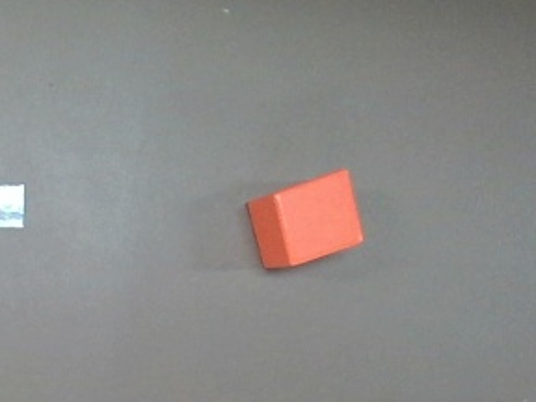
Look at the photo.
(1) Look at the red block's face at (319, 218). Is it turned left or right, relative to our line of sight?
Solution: Right
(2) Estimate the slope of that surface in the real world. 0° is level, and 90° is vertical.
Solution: 1°
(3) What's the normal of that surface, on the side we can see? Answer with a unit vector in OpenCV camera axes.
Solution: x=0.34, y=-0.10, z=-0.94
